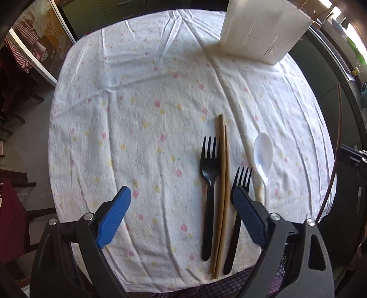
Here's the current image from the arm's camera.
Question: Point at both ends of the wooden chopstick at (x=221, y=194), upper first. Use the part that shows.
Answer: (x=221, y=114) and (x=212, y=273)

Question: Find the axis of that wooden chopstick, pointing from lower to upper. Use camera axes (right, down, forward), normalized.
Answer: x=0.04, y=-0.98, z=0.19

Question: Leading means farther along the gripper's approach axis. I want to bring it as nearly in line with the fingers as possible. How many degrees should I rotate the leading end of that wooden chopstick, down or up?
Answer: turn it down by 64 degrees

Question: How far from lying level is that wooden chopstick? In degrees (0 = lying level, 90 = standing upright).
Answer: 0 degrees

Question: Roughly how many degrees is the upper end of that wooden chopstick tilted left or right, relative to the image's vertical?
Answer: right by 3 degrees

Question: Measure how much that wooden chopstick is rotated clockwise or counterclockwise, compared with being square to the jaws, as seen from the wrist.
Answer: clockwise by 3 degrees

